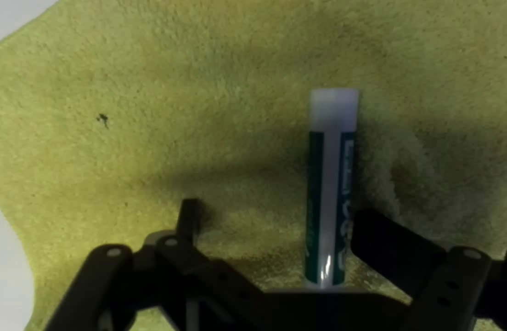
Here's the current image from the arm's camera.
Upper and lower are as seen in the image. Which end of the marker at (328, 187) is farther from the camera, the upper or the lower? The lower end.
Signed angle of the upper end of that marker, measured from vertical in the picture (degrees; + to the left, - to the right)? -3
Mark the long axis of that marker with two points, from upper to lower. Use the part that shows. (333, 88) and (324, 289)
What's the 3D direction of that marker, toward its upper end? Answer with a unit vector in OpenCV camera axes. [0.01, -0.99, -0.13]
